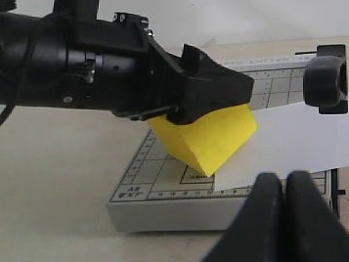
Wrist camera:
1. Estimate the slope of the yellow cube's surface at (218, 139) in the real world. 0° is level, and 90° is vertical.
88 degrees
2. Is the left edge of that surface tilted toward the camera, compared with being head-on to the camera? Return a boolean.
true
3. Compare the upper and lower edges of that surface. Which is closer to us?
the upper edge
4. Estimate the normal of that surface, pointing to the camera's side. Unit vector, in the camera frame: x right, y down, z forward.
[0.44, 0.42, -0.80]
